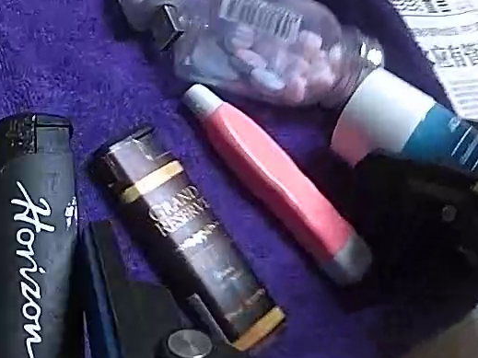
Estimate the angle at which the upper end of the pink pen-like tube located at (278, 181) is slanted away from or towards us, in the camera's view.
Towards us by 5°

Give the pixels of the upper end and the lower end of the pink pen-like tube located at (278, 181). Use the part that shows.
(191, 87) and (361, 278)

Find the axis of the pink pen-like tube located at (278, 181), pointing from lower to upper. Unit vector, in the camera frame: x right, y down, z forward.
[-0.68, -0.73, -0.03]

